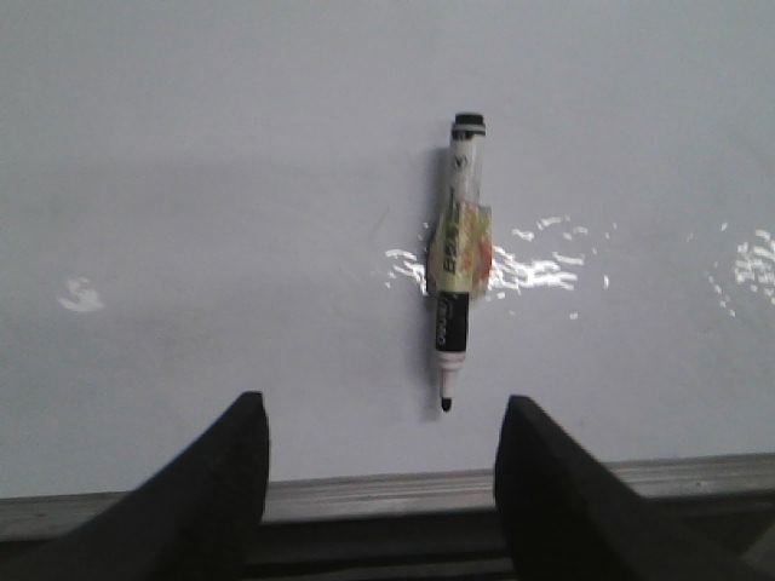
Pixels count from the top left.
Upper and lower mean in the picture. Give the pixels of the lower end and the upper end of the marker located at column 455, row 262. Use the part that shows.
column 447, row 411 and column 464, row 112

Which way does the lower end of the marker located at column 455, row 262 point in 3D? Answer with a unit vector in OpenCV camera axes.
[-0.05, 0.99, 0.15]

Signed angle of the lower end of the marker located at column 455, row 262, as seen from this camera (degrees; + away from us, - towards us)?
6

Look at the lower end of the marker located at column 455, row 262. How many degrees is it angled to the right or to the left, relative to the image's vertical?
Left by 3 degrees

